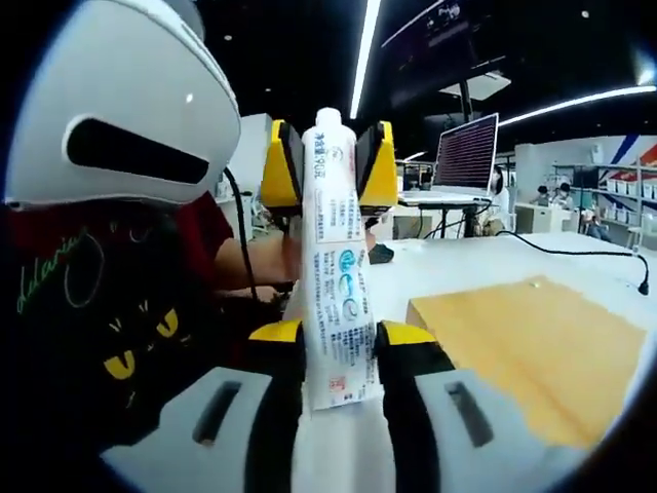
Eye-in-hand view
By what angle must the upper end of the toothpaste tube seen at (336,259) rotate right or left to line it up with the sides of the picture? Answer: Turn it right by 3°
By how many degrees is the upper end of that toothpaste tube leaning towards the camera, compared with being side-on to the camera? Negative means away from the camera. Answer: -3
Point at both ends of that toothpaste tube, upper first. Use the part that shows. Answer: (328,108) and (344,408)
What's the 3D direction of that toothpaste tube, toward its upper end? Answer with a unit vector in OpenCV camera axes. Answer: x=-0.05, y=-0.99, z=0.09
